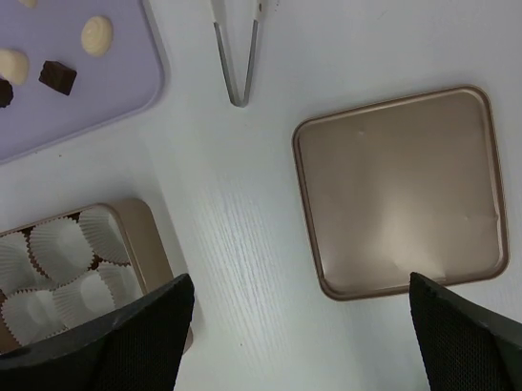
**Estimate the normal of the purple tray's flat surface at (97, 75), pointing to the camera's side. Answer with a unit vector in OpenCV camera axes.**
x=-0.25, y=0.07, z=-0.97

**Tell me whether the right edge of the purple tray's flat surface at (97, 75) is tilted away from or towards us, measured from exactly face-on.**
towards

